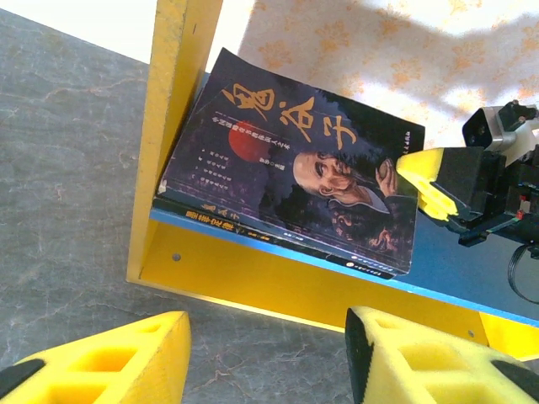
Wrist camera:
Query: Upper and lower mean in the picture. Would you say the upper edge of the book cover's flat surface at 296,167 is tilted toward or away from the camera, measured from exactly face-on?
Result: away
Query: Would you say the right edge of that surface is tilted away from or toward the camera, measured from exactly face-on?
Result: away
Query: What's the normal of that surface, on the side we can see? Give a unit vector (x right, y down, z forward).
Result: (0.35, -0.37, -0.86)
